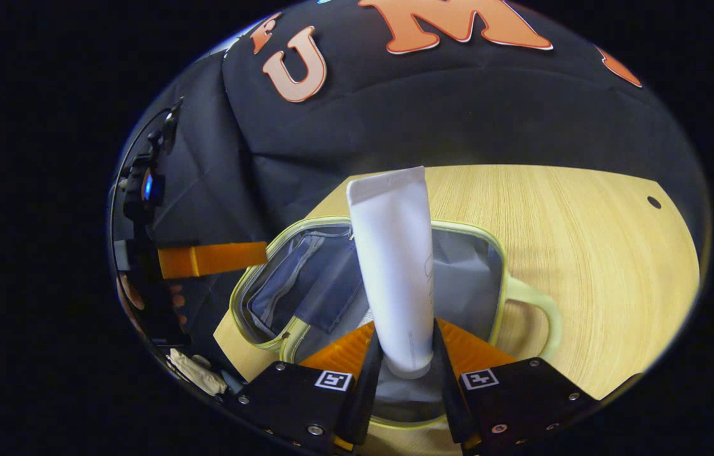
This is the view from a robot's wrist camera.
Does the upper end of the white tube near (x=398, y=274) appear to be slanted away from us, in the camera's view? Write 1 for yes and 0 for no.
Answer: 0
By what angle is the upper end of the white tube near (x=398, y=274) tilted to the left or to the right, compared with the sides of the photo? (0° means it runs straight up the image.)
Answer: 6° left.
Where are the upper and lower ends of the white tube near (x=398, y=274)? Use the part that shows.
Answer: (x=388, y=168) and (x=410, y=379)
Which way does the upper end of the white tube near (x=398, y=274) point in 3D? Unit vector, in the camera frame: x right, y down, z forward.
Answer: [-0.12, -0.97, -0.19]
